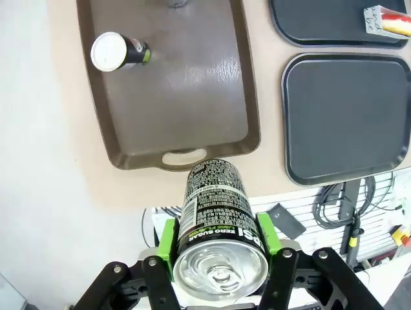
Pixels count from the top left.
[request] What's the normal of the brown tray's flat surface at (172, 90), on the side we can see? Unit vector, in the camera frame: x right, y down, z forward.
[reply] (-0.02, 0.38, -0.93)
